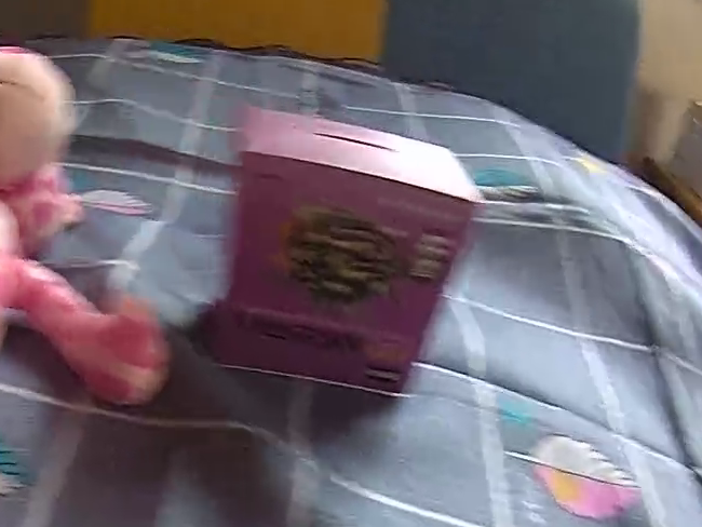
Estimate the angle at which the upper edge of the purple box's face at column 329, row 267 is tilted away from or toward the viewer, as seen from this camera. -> 32° toward
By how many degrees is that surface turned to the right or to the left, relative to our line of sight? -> 6° right
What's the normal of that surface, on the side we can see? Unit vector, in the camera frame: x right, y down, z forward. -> [0.11, 0.52, -0.84]
